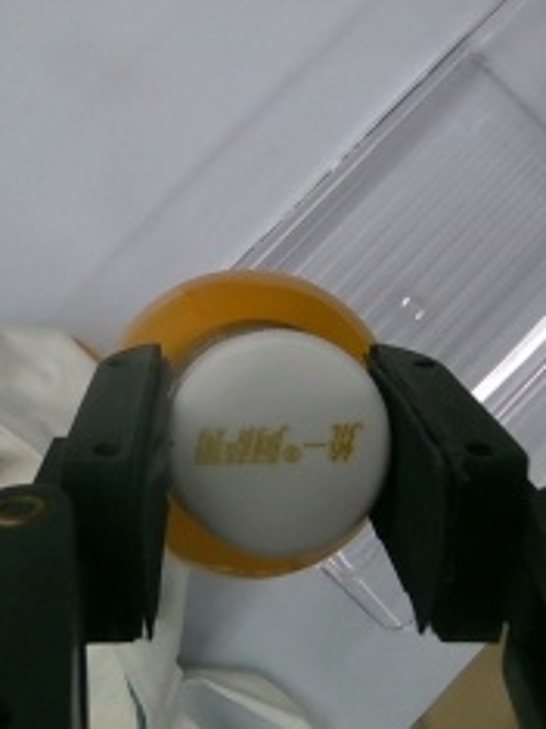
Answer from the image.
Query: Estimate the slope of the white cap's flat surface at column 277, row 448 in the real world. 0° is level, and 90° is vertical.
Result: 4°
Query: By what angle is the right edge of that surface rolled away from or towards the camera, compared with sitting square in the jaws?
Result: 1° away
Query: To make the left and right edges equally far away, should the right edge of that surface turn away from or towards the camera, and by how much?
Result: Turn it 8° towards the camera
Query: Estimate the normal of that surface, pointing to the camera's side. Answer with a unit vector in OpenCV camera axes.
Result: x=0.12, y=0.04, z=-0.99
